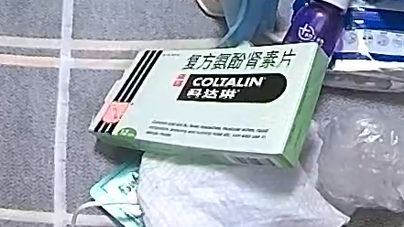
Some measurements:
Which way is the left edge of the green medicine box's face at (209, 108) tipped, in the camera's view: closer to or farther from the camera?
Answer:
farther from the camera
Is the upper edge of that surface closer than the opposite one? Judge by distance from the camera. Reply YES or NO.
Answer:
NO
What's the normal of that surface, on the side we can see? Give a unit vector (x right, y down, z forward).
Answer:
x=-0.48, y=-0.55, z=-0.69
